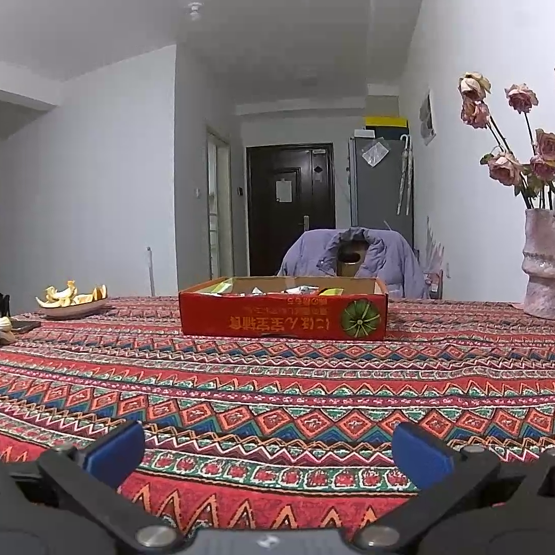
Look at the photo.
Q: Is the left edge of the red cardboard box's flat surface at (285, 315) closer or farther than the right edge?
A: Farther
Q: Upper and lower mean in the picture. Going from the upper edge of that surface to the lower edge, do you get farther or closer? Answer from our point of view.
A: Farther
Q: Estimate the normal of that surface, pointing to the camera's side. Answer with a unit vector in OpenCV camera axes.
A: x=-0.20, y=0.15, z=-0.97
